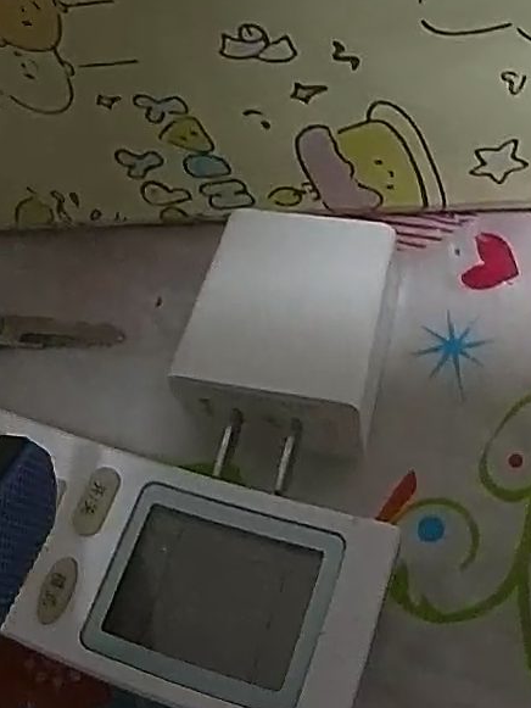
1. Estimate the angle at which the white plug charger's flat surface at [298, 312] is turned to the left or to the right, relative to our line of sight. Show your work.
Normal (right, down, forward): x=-0.15, y=-0.51, z=-0.85
Result: 8 degrees to the left.
